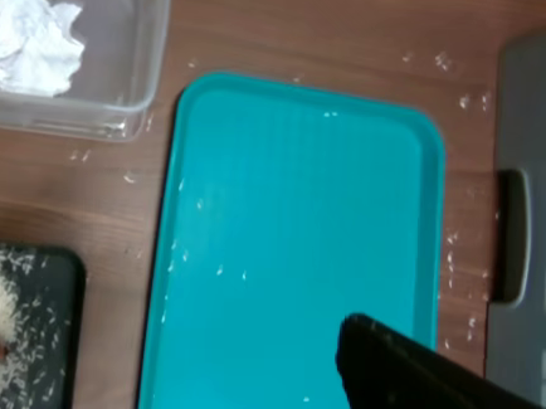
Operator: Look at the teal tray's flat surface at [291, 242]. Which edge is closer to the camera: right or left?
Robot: The left edge
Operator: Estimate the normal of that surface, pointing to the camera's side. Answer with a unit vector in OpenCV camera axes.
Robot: x=0.43, y=-0.06, z=-0.90
